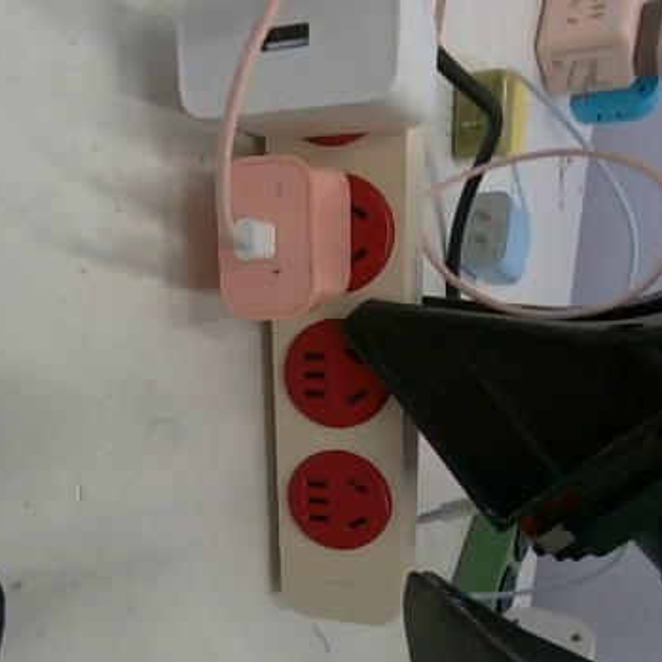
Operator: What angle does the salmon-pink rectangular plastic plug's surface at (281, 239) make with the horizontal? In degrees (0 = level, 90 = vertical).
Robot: 73°
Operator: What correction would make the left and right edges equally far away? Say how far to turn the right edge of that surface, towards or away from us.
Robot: turn it 14° away from us
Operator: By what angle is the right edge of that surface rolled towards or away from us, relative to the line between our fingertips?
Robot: 18° towards us
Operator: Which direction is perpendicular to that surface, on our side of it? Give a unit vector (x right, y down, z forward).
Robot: x=-0.19, y=0.17, z=-0.97
